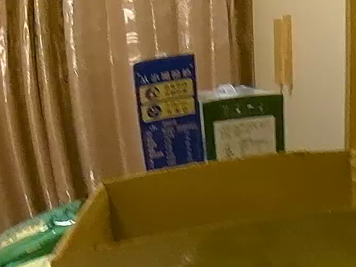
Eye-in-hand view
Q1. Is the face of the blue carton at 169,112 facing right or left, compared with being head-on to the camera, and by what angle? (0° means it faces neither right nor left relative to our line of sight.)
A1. 3 deg right

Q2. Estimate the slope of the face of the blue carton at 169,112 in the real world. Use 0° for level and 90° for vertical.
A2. 89 deg

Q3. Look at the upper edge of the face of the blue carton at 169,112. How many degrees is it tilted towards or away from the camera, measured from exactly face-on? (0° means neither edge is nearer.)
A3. 5 deg towards

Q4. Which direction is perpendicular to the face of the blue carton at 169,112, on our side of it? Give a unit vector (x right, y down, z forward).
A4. [0.08, 0.14, -0.99]

